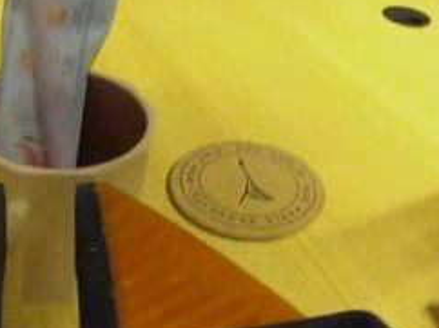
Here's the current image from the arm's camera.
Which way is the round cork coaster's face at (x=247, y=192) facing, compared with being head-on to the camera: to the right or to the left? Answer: Right
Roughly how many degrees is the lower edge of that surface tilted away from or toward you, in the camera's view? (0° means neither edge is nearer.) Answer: Toward by 44°
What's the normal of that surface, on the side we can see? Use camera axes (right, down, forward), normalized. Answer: (0.23, -0.71, -0.67)
